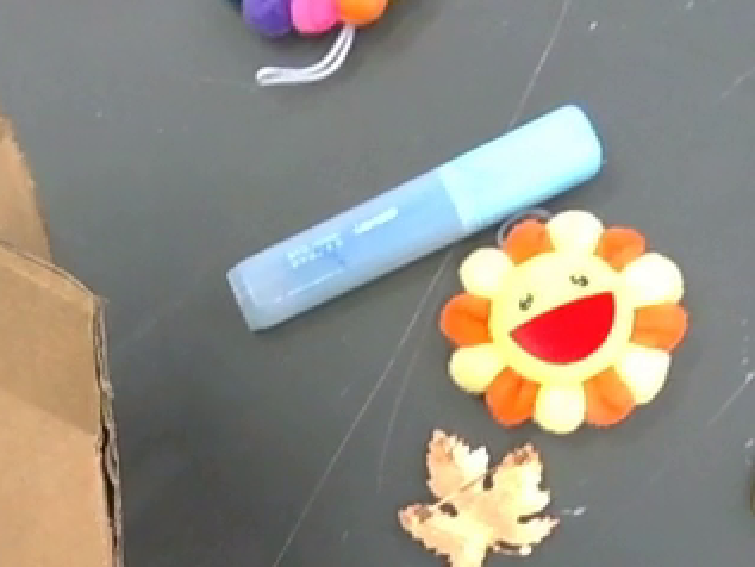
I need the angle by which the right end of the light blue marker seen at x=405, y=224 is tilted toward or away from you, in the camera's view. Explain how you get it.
Ends: right x=596, y=131; left x=239, y=306
Axis, left to right (right, down, forward): x=0.90, y=-0.40, z=0.16
Result: Away from me by 12 deg.
